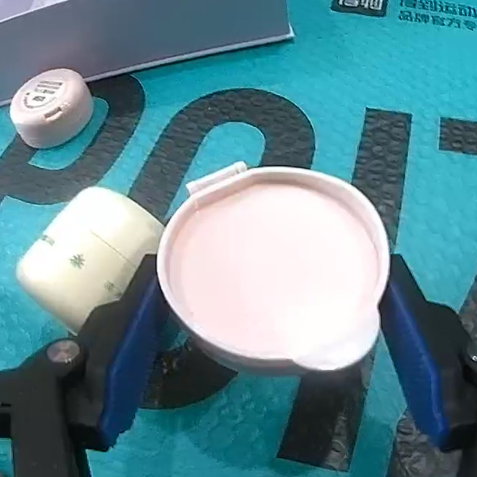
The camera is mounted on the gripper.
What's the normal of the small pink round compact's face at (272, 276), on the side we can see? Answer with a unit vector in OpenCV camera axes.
x=-0.08, y=-0.51, z=-0.85

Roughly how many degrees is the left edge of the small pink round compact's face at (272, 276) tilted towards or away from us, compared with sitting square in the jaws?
2 degrees away from us

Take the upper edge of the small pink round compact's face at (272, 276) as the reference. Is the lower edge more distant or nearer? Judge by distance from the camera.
Nearer

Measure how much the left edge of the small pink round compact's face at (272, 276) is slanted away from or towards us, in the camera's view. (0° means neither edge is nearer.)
1 degree away from us

